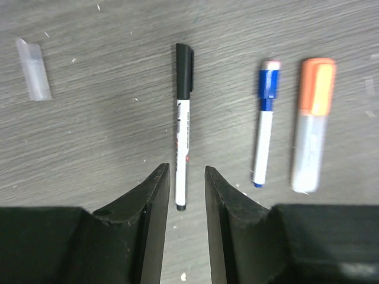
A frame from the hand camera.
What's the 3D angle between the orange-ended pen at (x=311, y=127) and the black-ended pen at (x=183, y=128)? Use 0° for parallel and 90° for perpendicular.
5 degrees

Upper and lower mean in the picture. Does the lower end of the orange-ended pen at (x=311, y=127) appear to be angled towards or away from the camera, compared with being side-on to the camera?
away

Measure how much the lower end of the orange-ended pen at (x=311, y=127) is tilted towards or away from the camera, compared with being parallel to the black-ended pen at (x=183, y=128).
4 degrees away

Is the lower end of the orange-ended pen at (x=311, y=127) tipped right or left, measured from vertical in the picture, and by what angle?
7 degrees left

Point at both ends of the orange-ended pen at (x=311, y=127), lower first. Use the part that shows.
(x=303, y=193) and (x=319, y=57)

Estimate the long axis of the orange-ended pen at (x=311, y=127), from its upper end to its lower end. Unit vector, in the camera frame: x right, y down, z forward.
x=0.04, y=0.95, z=0.31

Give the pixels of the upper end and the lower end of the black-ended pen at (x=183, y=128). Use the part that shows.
(x=185, y=43) and (x=180, y=210)

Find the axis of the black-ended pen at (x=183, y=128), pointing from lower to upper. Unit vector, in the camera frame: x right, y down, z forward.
x=0.03, y=-0.96, z=-0.28

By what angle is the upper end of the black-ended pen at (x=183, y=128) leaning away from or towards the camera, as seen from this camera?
15 degrees towards

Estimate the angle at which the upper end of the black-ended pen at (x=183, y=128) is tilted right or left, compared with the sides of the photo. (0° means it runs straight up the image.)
2 degrees right

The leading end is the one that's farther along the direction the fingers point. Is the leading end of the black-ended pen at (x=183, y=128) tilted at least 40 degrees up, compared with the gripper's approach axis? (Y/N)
Y

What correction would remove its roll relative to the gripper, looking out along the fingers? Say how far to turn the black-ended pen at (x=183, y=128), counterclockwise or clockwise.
turn it 2 degrees counterclockwise

